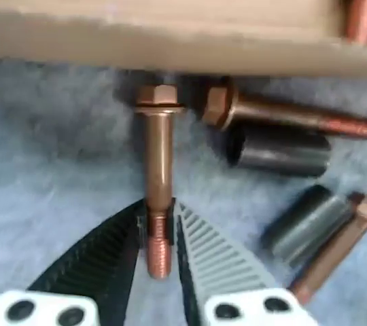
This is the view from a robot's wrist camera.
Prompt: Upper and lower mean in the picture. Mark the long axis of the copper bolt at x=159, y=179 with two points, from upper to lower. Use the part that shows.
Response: x=160, y=85 and x=158, y=278

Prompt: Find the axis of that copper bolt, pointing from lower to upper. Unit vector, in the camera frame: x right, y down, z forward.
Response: [0.03, -0.96, -0.26]

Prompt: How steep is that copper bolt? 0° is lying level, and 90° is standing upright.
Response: 5°

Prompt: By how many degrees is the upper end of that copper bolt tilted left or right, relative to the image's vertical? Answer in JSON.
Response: {"direction": "none", "degrees": 0}

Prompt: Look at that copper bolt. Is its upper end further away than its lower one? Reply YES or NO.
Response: NO

